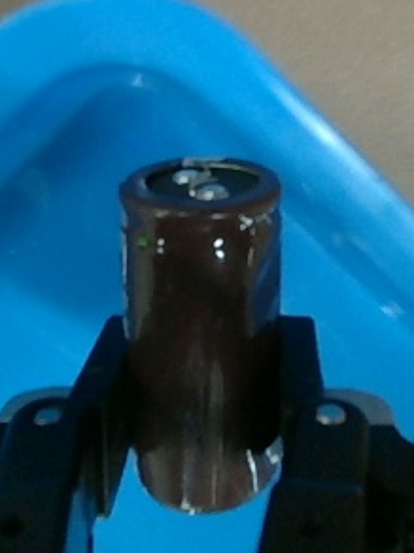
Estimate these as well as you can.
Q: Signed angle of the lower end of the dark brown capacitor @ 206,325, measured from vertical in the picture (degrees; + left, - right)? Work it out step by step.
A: Ends: lower 211,511; upper 203,159
Result: -1
